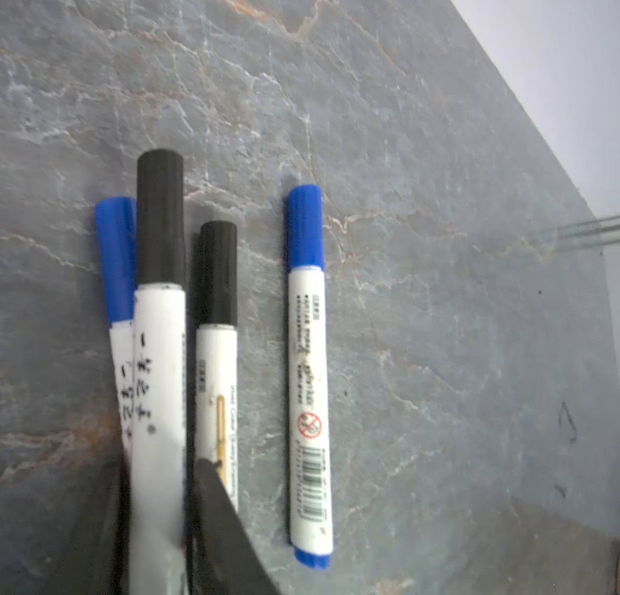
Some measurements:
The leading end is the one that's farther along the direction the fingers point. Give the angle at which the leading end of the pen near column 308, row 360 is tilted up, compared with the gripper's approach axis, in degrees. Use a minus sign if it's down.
53

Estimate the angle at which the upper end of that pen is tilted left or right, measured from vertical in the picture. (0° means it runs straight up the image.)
1 deg left

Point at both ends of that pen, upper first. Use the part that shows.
column 306, row 185 and column 311, row 567

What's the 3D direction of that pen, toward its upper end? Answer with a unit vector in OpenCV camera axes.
(-0.01, -0.98, 0.18)

